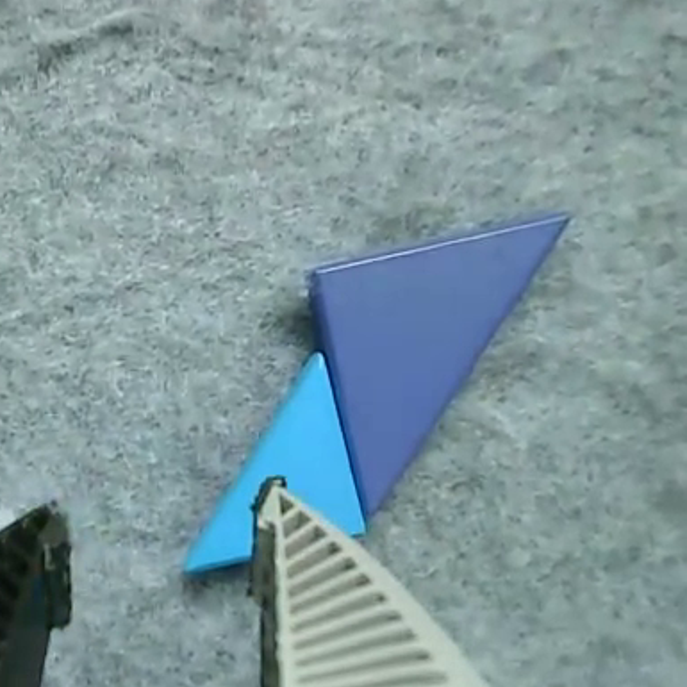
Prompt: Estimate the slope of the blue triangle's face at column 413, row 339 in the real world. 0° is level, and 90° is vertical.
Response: 1°.

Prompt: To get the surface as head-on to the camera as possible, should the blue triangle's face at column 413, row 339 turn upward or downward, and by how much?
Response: Turn it 4° downward.

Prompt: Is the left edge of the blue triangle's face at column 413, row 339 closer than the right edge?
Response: Yes.

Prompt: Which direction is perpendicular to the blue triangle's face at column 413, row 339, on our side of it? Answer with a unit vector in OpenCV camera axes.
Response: x=0.22, y=-0.06, z=-0.97

